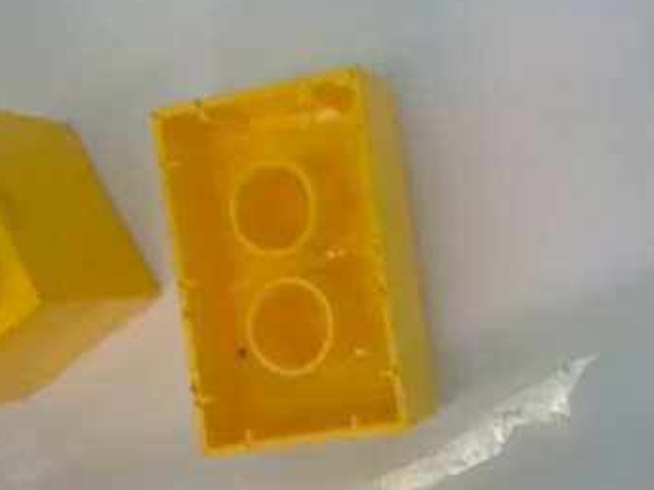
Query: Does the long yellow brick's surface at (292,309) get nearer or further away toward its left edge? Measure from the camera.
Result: further away
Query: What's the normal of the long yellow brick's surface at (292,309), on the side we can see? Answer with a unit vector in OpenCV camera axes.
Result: (-0.27, -0.02, -0.96)
